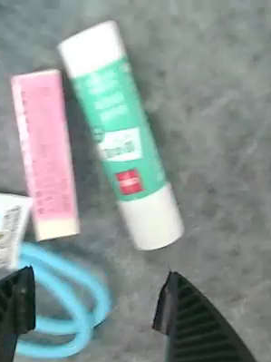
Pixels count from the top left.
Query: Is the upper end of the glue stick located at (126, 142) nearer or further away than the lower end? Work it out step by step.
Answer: Ends: upper (86, 29); lower (163, 246)
Axis, lower to upper (right, down, forward): (-0.33, -0.91, -0.26)
Result: nearer
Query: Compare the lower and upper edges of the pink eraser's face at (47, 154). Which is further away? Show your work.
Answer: Normal (right, down, forward): (0.19, 0.22, -0.96)
Result: lower
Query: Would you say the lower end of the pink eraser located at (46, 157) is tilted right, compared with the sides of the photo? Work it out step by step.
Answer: Ends: lower (59, 236); upper (33, 72)
Result: yes
